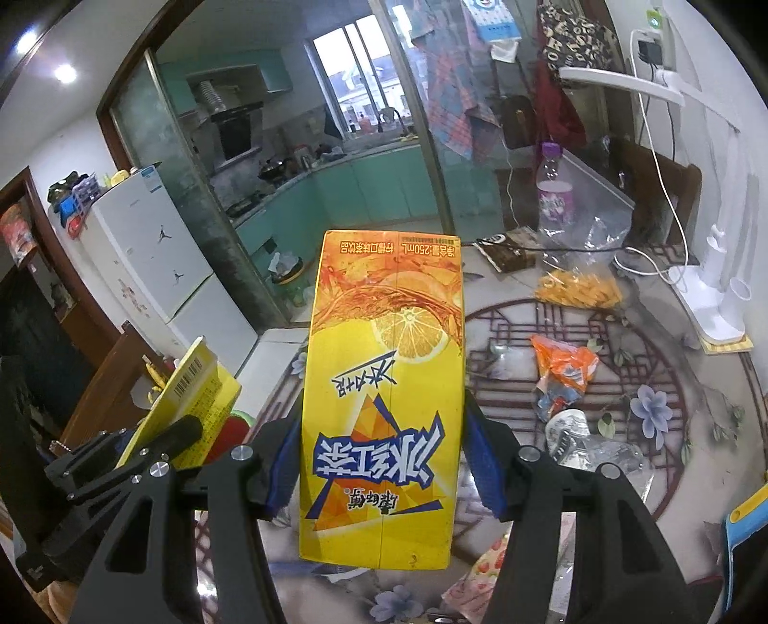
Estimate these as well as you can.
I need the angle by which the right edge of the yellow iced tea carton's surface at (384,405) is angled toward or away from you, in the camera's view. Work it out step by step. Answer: Normal (right, down, forward): x=-0.01, y=-0.28, z=-0.96
Result: 0 deg
